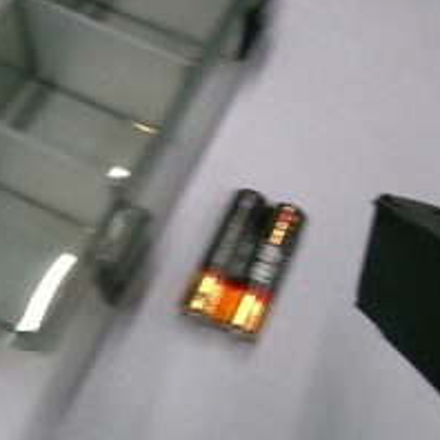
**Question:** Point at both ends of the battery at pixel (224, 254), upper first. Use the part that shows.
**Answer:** (256, 192) and (192, 315)

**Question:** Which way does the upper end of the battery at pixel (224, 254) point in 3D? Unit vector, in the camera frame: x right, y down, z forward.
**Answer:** x=0.42, y=-0.79, z=0.45

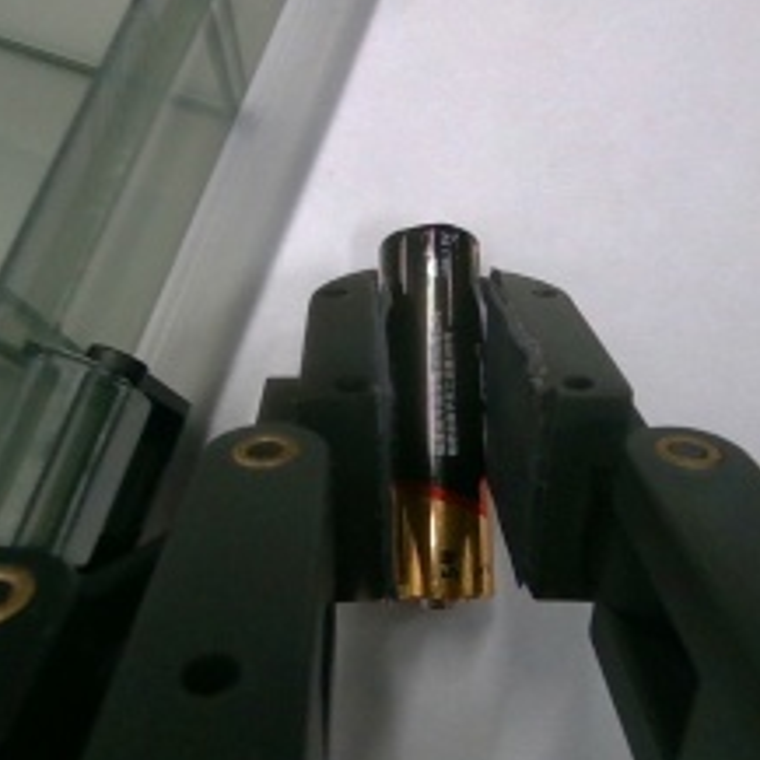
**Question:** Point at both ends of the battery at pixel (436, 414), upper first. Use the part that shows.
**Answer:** (428, 225) and (443, 604)

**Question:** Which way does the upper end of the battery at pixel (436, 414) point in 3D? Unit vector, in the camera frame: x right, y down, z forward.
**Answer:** x=-0.03, y=-0.98, z=0.19

